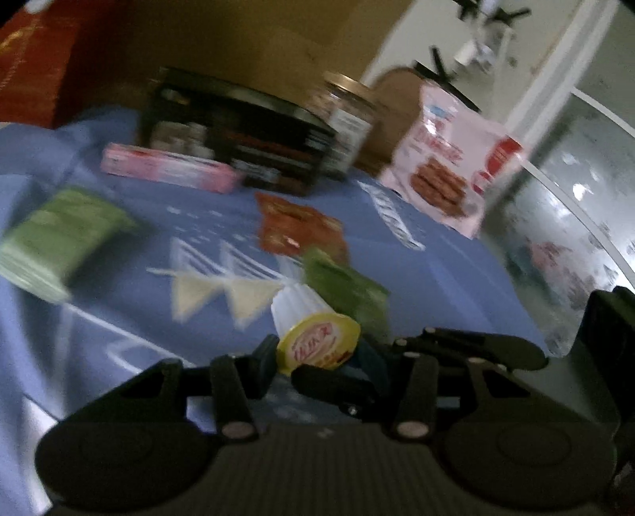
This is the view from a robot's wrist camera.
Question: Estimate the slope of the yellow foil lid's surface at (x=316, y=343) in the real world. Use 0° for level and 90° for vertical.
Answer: 57 deg

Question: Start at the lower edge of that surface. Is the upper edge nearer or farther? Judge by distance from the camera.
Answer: nearer

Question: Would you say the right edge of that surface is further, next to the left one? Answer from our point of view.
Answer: yes

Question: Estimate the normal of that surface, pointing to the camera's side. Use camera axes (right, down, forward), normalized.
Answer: x=0.38, y=0.17, z=-0.91

